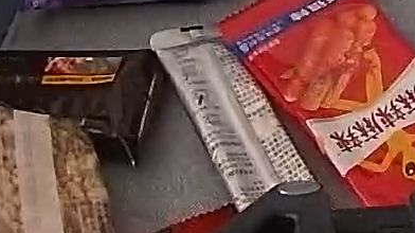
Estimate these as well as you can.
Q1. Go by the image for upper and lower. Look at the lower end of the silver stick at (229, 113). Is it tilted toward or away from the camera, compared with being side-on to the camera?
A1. toward the camera

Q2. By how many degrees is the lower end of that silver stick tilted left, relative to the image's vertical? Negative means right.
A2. -31

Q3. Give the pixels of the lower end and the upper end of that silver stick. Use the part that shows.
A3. (288, 204) and (175, 18)

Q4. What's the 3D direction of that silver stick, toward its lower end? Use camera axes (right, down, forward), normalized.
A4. x=0.40, y=0.64, z=-0.65

